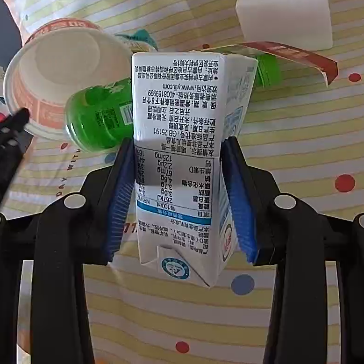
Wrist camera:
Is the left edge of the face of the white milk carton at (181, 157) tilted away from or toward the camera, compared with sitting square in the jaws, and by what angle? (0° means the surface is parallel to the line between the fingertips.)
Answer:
22 degrees away from the camera
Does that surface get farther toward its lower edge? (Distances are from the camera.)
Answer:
Yes
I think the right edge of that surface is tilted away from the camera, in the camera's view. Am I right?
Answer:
No
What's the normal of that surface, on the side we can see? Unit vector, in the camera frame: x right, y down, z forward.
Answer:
(-0.36, 0.41, -0.84)
